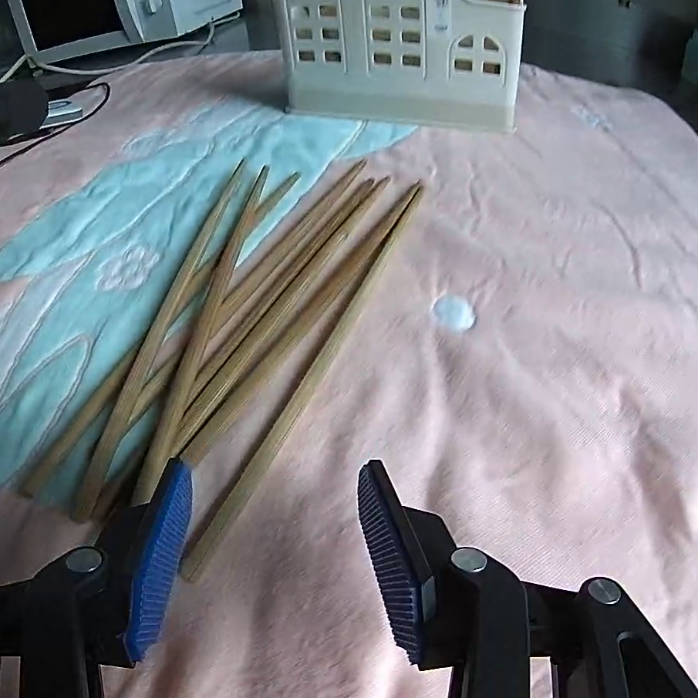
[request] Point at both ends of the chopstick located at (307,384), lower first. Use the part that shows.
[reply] (186,579) and (422,185)
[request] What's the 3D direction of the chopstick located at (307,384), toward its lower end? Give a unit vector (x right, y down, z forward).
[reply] x=-0.40, y=0.71, z=-0.58
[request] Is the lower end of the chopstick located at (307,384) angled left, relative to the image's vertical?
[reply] yes
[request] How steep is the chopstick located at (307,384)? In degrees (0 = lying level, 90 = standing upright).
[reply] 1 degree
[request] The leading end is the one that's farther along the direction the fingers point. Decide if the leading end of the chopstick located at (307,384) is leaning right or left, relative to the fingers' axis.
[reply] right
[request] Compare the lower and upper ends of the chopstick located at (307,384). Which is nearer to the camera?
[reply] lower
